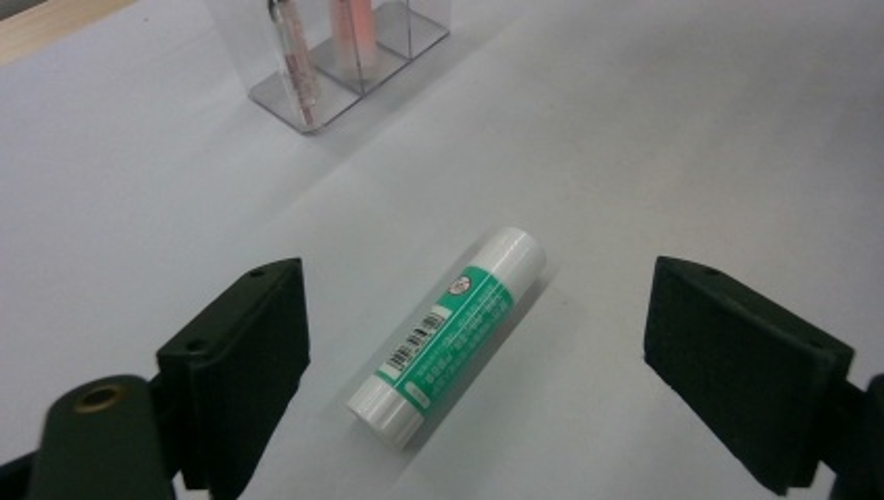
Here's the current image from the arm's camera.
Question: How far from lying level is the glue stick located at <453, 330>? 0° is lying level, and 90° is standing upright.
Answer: 0 degrees

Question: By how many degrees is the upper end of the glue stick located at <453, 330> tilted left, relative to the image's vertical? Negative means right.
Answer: -39

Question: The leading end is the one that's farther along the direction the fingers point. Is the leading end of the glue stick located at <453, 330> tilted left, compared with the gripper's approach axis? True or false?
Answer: false

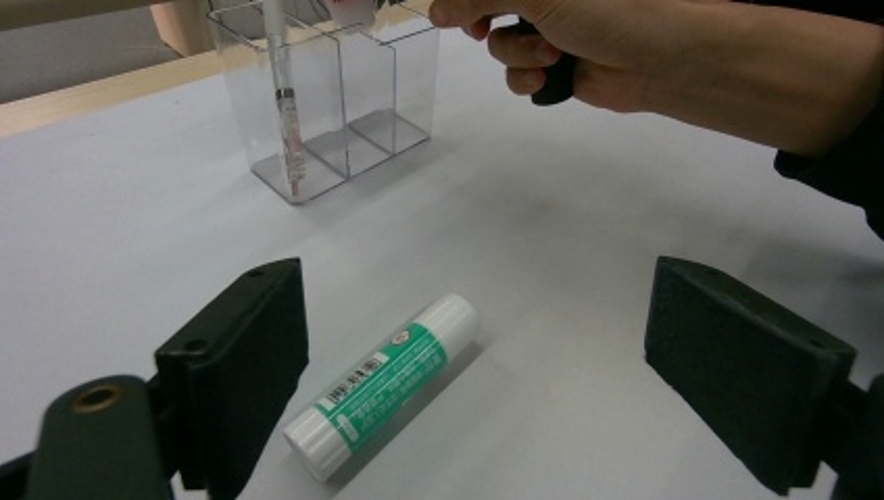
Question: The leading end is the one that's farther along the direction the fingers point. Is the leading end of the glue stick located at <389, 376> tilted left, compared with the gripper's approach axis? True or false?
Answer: false

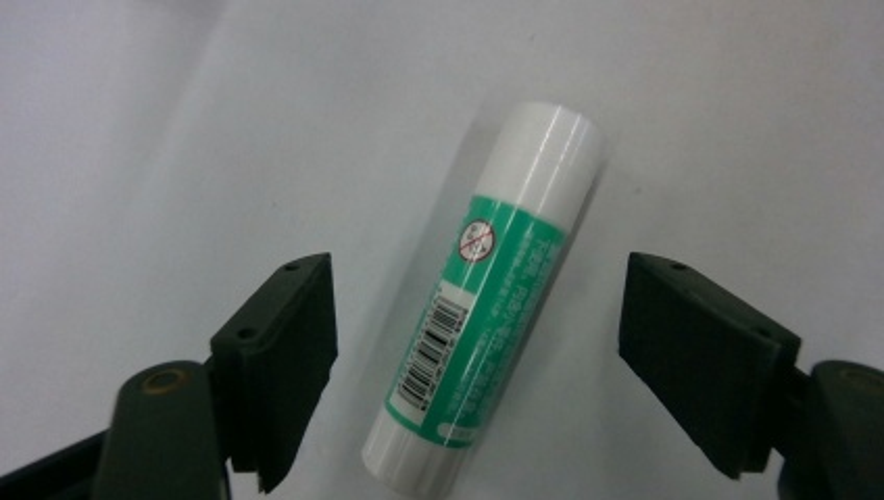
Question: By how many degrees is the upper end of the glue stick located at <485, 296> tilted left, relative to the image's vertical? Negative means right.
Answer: -24

